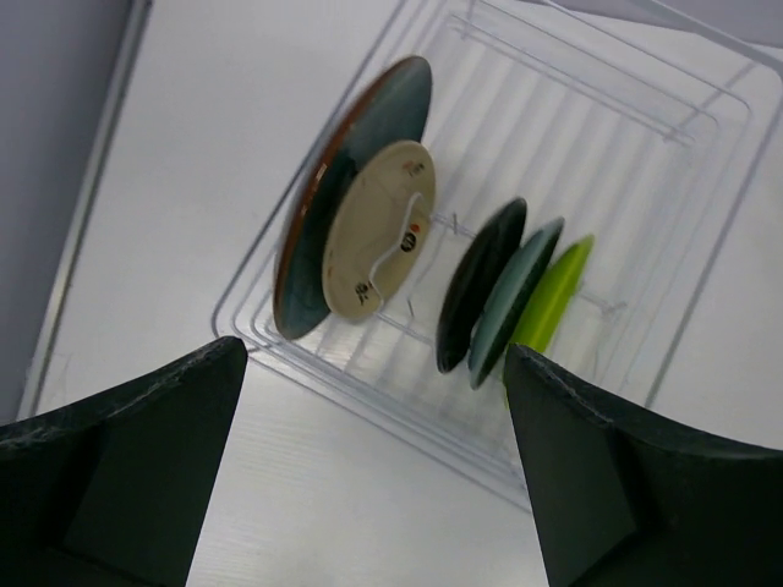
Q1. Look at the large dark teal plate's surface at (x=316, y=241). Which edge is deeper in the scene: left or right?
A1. right

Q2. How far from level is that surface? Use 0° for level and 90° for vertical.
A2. 85°

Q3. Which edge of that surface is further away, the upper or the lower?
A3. lower

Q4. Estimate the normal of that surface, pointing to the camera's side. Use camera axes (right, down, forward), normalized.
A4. [0.90, 0.40, -0.14]

